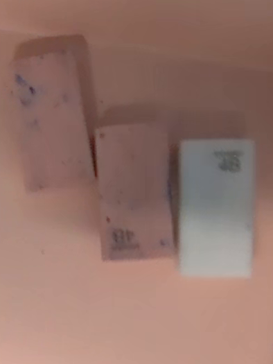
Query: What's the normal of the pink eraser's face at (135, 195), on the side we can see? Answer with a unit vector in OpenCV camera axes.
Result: (0.07, -0.08, -0.99)
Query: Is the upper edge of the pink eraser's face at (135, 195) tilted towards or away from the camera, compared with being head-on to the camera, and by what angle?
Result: Away from the camera by 3 degrees.
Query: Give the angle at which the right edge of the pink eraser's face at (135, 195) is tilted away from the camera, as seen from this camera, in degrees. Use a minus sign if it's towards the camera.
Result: 4
